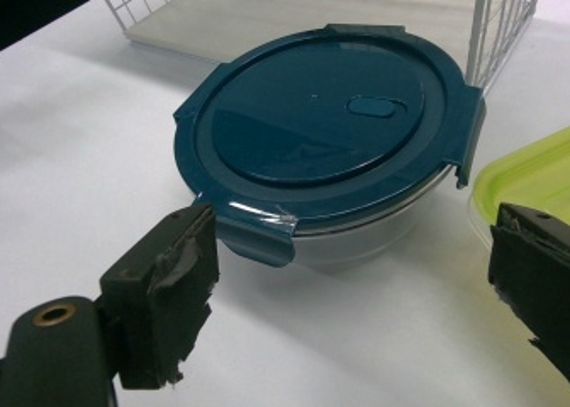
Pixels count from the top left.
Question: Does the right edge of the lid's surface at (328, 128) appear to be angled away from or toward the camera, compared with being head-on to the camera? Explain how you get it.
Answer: Normal (right, down, forward): x=-0.24, y=-0.58, z=-0.77
Result: toward the camera

